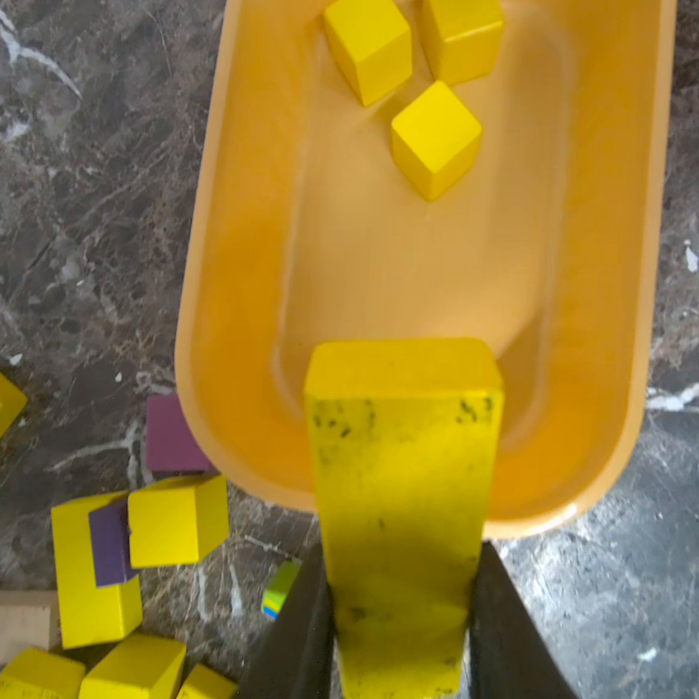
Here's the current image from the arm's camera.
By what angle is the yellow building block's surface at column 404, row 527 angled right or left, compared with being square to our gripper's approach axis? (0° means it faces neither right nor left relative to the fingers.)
2° right
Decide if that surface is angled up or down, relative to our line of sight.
Down
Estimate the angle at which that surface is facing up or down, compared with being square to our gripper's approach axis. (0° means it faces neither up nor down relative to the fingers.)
2° down
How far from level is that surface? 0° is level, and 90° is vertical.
33°
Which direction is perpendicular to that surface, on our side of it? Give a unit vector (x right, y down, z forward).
(-0.08, 0.51, -0.86)
